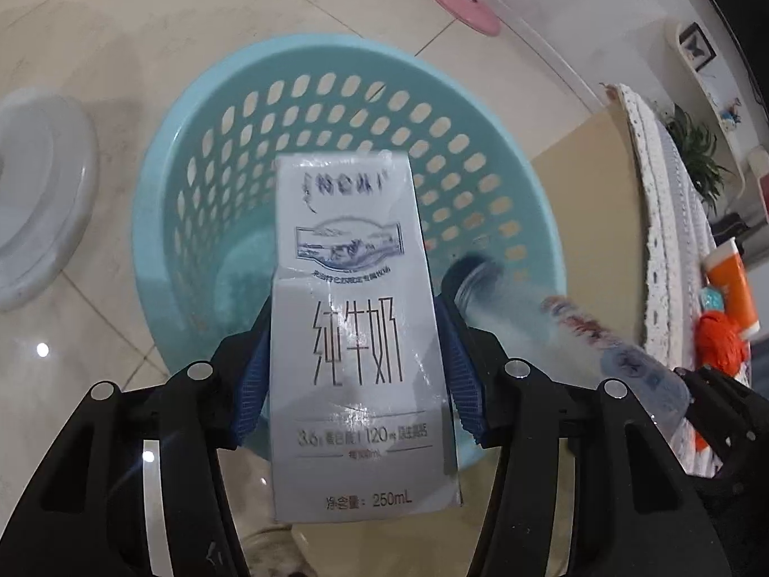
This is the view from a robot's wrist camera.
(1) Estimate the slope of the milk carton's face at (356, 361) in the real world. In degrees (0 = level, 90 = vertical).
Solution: 21 deg.
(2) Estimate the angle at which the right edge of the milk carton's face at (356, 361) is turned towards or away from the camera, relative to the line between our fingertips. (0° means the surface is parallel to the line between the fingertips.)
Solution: 3 deg away.
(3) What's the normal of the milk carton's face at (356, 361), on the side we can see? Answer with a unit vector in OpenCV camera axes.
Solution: [0.13, -0.33, -0.94]
